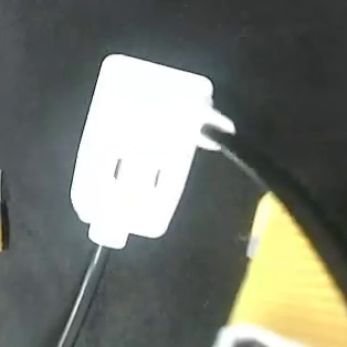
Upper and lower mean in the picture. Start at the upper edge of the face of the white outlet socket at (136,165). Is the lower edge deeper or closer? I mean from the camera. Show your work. Normal (right, down, forward): [0.11, 0.22, -0.97]
Result: deeper
